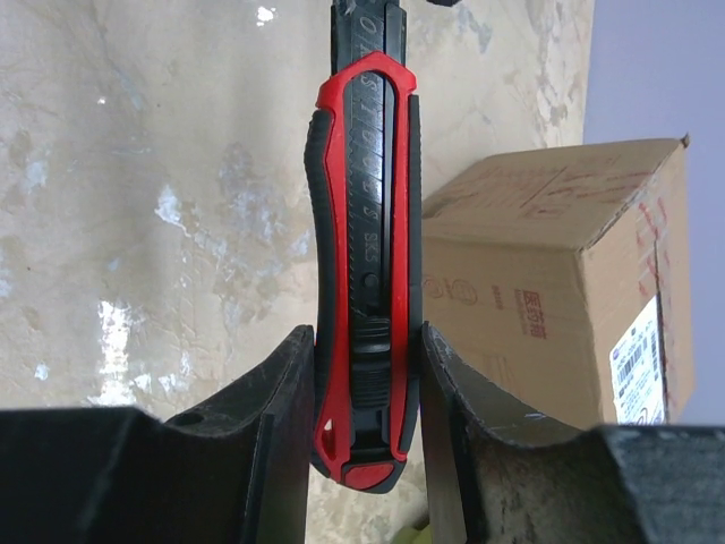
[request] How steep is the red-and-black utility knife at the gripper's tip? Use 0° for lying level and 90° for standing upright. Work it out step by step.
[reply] Ends: upper (362, 0); lower (371, 492)
Axis, lower to upper (right, down, forward): x=-0.02, y=-0.97, z=-0.24
Up: x=0.64, y=0.10, z=-0.76
Result: 4 degrees
